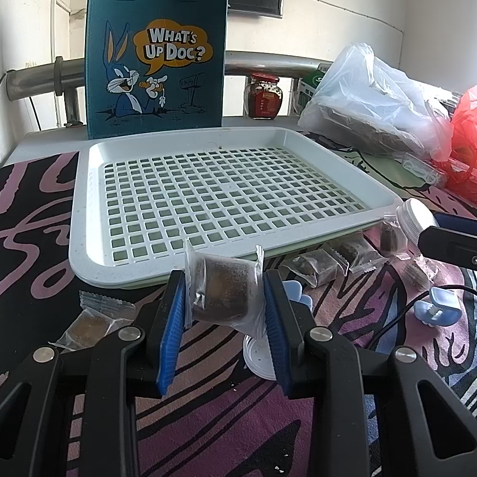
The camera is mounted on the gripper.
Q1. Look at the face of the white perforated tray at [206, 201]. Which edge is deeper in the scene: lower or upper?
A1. the upper edge

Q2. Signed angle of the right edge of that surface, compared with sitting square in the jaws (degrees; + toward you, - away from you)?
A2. -3

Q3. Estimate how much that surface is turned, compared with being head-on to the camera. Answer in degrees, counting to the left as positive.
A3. -4

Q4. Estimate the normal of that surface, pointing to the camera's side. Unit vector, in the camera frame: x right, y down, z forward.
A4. x=0.10, y=-0.77, z=-0.62

